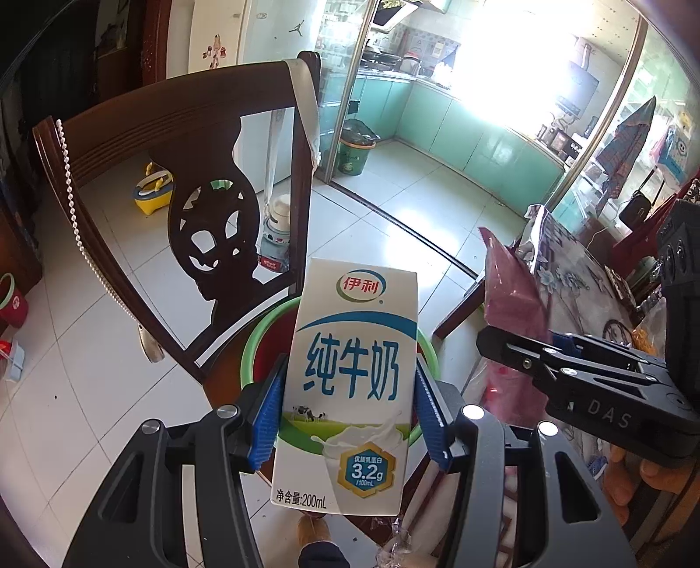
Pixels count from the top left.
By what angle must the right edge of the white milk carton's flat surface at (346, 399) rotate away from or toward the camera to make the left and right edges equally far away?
turn it 2° toward the camera
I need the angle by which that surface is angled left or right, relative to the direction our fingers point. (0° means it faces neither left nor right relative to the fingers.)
3° right
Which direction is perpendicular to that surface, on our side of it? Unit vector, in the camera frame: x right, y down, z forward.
(0.05, -0.44, -0.90)
